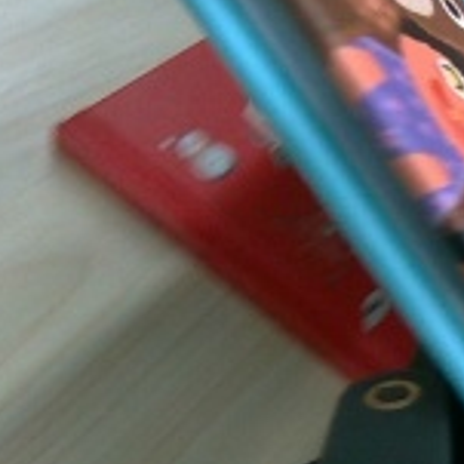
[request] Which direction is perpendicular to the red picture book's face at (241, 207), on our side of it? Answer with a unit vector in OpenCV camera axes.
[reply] (0.19, -0.36, -0.91)
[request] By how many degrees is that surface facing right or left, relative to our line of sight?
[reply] 13 degrees right
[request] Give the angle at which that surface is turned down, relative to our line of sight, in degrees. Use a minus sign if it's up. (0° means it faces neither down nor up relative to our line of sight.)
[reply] -24
